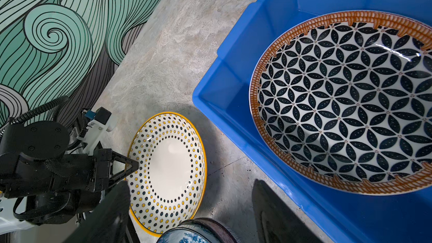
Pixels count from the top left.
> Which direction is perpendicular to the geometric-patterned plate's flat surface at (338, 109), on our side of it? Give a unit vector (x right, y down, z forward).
(-0.38, -0.16, -0.91)
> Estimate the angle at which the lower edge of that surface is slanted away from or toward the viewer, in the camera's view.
13 deg toward the viewer
